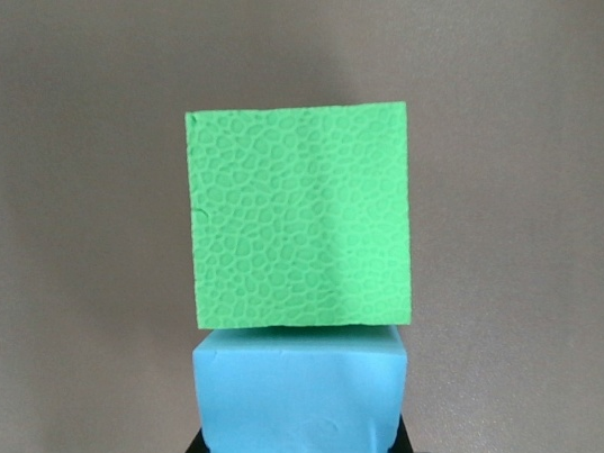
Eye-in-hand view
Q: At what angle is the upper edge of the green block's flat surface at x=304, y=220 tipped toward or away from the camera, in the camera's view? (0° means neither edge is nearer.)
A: 1 degree away
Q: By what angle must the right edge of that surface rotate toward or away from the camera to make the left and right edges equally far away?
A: turn it 5 degrees away from the camera
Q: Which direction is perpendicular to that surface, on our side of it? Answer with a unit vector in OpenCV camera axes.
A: x=-0.09, y=0.00, z=-1.00
